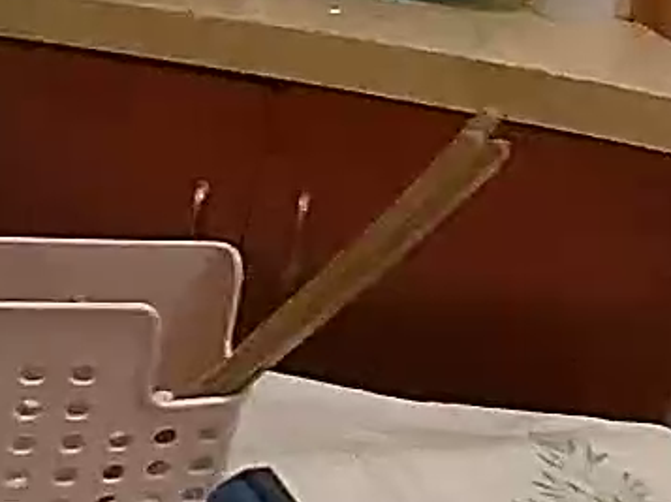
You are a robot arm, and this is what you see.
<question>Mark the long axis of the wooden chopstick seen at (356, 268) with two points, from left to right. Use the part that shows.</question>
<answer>(199, 403) and (505, 126)</answer>
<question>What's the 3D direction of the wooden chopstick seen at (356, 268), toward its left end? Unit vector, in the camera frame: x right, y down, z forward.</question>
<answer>[-0.70, 0.61, 0.36]</answer>
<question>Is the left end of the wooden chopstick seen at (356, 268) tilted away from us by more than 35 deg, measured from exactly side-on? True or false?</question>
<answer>false</answer>
